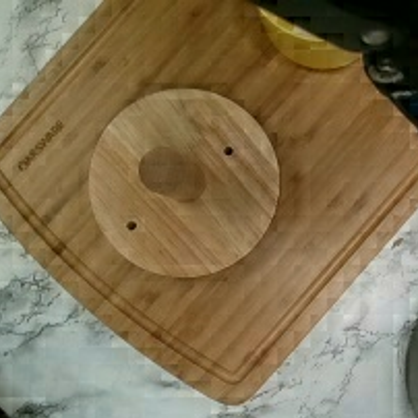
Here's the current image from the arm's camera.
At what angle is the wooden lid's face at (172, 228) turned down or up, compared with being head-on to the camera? 3 deg up.
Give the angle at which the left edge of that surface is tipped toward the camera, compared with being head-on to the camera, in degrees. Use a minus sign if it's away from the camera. -14
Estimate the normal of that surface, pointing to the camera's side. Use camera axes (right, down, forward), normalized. (-0.18, -0.08, -0.98)
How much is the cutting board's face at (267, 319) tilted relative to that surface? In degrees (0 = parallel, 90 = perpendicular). 1 deg.
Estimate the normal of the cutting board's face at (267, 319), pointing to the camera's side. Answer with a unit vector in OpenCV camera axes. (-0.18, -0.09, -0.98)
